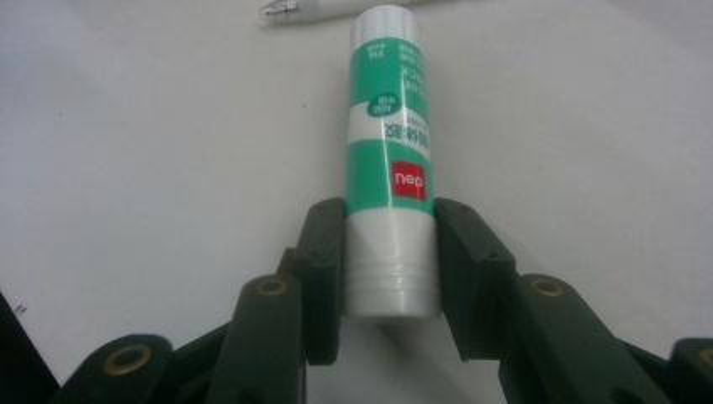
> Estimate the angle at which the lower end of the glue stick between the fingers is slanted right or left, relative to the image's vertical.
0 deg.
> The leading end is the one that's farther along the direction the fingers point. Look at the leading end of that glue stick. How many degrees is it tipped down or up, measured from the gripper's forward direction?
Up by 53 deg.
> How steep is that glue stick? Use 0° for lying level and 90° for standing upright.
0 deg.
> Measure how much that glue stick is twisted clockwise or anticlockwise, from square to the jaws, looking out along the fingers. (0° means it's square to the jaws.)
Clockwise by 2 deg.
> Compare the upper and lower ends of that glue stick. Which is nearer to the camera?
The lower end.
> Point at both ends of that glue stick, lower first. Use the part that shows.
(391, 317) and (389, 5)
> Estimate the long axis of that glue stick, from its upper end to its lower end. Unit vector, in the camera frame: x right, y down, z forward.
[-0.03, 0.94, -0.34]
